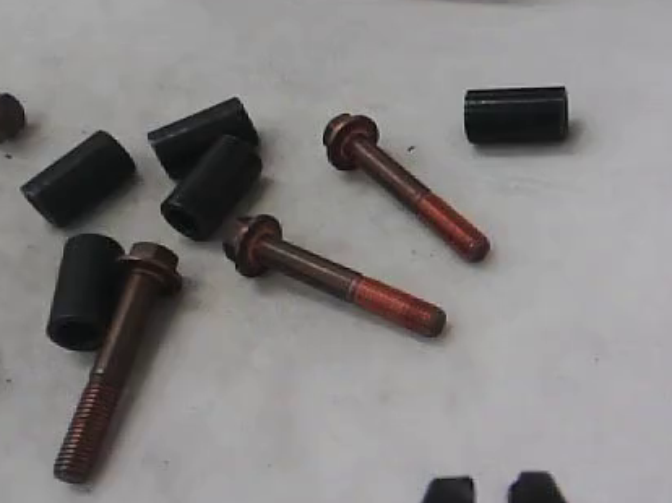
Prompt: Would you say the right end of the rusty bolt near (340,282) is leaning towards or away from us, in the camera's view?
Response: Towards us

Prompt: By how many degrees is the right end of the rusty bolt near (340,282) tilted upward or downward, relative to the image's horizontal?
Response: Downward by 23°

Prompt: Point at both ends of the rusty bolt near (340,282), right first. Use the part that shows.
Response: (444,326) and (229,235)

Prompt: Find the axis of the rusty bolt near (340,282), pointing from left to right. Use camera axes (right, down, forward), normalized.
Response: (0.80, 0.33, -0.51)

